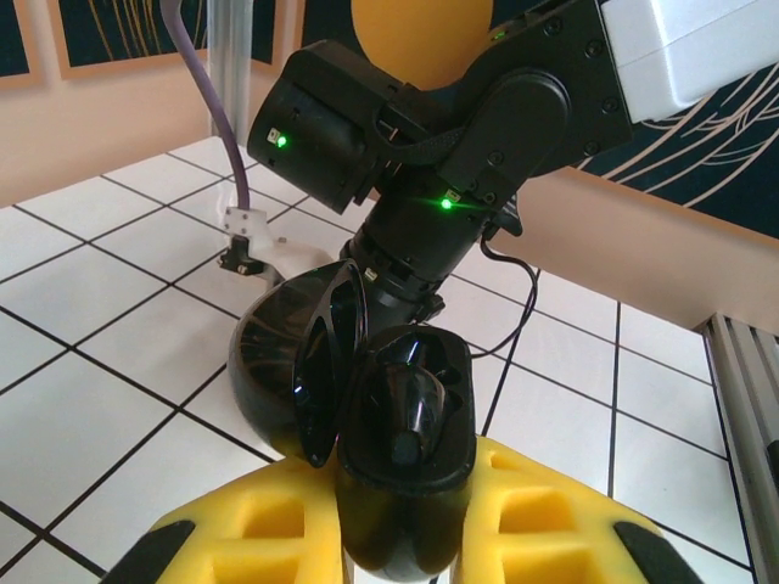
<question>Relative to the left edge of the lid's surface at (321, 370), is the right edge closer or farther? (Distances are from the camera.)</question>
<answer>Farther.</answer>
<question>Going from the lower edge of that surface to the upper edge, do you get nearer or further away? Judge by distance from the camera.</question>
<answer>Further away.</answer>
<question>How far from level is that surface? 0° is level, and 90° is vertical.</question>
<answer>67°.</answer>
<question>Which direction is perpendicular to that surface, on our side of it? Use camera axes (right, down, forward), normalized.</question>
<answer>(0.98, -0.11, -0.17)</answer>
